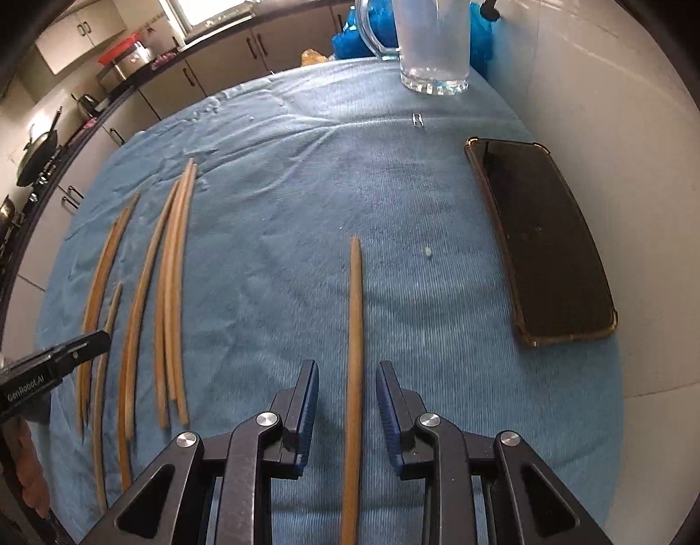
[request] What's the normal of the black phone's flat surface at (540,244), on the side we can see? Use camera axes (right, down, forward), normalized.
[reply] [-0.21, -0.43, -0.88]
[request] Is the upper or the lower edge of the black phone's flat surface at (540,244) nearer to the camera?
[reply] the lower edge
